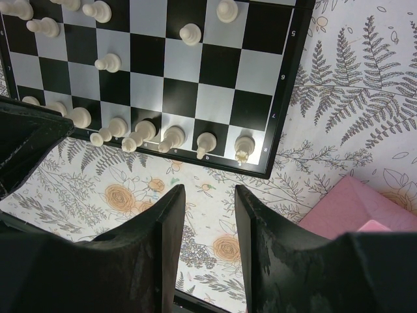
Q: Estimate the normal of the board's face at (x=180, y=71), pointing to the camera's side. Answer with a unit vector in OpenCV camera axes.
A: (-0.22, 0.40, -0.89)
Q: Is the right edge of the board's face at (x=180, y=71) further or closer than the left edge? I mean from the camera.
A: closer
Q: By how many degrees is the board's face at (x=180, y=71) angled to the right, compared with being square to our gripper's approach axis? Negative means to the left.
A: -13
